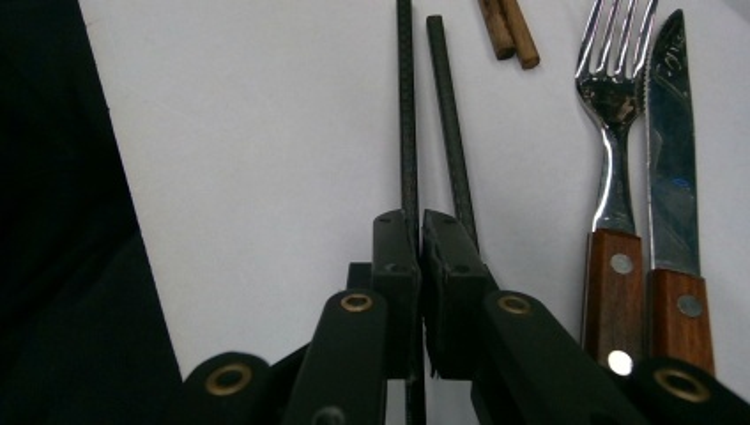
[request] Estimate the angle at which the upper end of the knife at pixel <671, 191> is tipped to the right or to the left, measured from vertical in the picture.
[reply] 3 deg to the left
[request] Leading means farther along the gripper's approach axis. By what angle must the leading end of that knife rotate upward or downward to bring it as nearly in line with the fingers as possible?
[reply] Turn it 50 deg downward
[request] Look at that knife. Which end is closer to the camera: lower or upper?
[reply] The lower end
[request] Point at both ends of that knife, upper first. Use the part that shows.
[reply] <664, 13> and <679, 367>
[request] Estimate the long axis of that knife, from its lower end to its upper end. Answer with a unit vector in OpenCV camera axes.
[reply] x=0.25, y=-0.89, z=0.38
